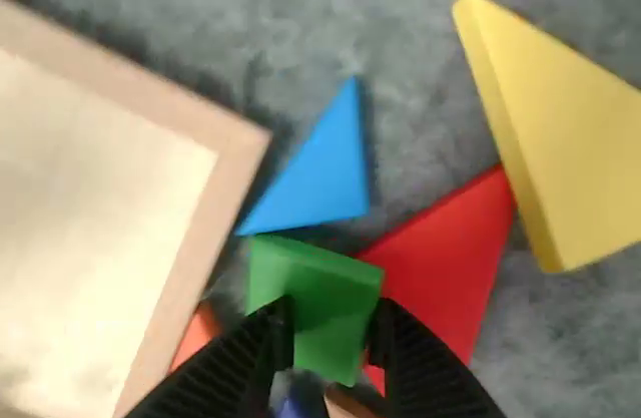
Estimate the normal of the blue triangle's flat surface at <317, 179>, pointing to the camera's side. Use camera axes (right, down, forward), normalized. (0.02, 0.24, -0.97)
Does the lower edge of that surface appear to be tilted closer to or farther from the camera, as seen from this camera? farther from the camera
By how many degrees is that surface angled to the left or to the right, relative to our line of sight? to the right by 1 deg
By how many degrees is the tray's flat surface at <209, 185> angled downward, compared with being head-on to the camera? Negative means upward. 12
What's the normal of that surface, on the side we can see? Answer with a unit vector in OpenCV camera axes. (-0.01, 0.25, -0.97)
